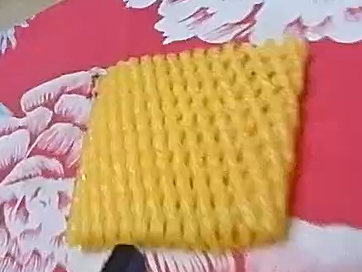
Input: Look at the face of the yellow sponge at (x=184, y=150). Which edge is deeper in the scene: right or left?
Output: left
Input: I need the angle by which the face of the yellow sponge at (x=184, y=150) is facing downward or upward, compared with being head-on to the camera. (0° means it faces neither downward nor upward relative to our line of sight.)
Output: up by 31°
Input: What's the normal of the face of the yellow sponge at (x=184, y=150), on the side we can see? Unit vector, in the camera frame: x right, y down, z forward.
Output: [-0.40, -0.50, -0.77]
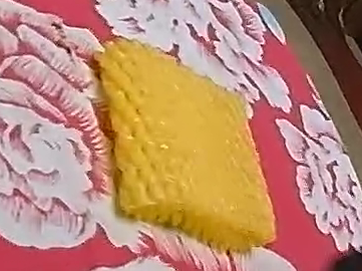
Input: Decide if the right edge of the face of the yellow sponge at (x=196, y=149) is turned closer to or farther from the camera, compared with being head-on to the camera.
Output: farther
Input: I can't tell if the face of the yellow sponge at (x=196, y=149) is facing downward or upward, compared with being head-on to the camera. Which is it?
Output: up
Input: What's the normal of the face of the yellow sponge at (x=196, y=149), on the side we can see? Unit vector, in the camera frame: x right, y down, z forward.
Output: [0.67, -0.53, -0.53]
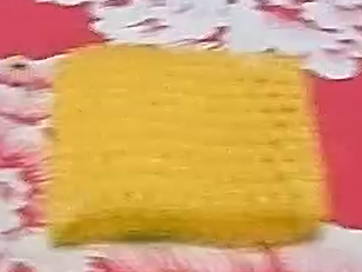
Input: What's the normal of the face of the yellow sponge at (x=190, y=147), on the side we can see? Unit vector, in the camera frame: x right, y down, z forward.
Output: [0.08, -0.71, -0.70]
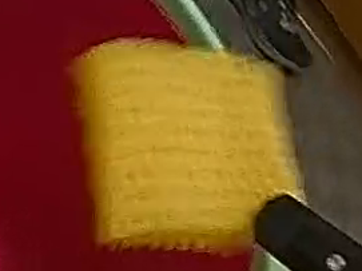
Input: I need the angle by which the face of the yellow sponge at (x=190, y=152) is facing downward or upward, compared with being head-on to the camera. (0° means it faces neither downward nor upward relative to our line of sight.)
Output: up by 28°
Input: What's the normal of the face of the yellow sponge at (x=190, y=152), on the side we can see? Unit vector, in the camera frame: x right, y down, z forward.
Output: [0.38, -0.45, -0.81]
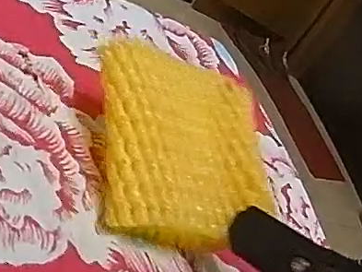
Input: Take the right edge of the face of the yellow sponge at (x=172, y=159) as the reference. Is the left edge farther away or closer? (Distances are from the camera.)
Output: closer
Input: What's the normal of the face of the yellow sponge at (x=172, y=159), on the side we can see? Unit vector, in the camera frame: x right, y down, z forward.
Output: [0.61, -0.43, -0.66]
